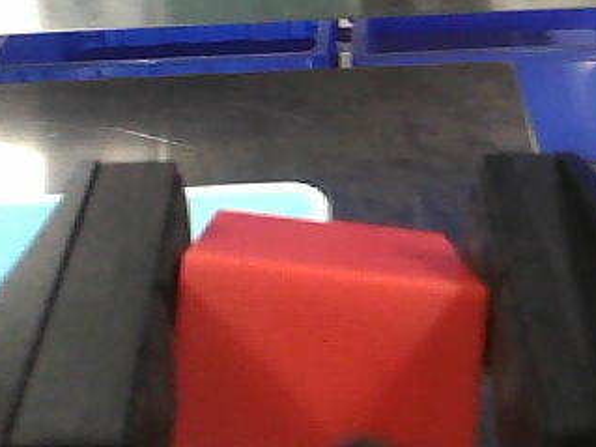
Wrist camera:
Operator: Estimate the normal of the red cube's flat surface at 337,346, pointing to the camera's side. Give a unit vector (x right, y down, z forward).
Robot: (-0.05, 0.39, -0.92)
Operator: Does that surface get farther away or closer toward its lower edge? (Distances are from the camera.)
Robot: Farther away
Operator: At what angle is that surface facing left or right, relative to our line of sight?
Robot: 0°
